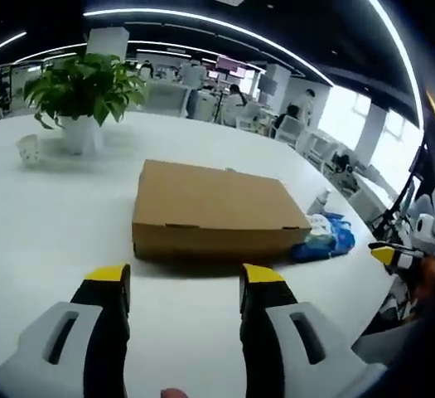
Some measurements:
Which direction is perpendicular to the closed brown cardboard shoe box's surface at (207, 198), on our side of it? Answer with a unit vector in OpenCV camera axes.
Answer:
[0.29, -0.75, -0.59]
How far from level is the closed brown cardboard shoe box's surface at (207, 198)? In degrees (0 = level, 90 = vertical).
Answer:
1°.
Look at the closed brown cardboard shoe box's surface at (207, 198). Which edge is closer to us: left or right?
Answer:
Left.
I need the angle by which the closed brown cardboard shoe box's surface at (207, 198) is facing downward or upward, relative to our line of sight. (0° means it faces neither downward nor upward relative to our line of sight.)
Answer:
51° up.
